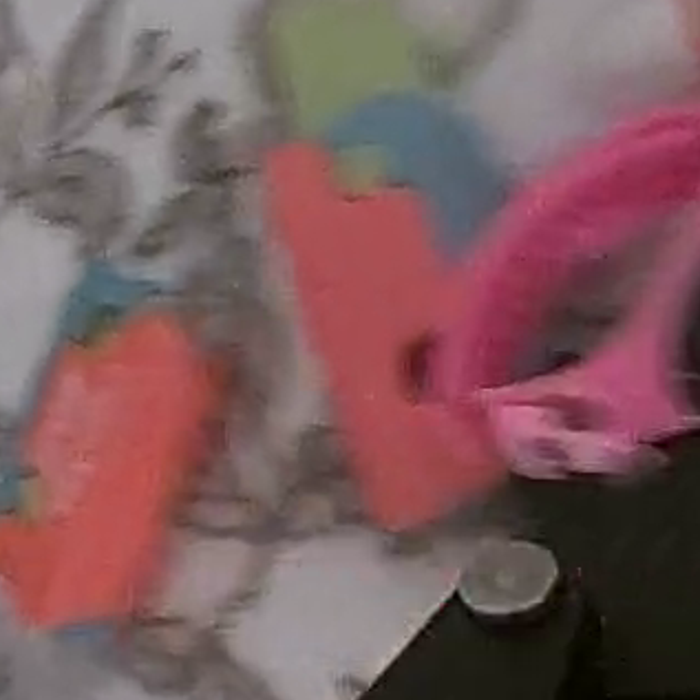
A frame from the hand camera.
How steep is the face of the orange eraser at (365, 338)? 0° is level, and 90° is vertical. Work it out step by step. Normal (right, down, forward): x=-0.52, y=-0.21, z=-0.83
Up: x=-0.55, y=-0.19, z=-0.81
Result: 2 degrees.
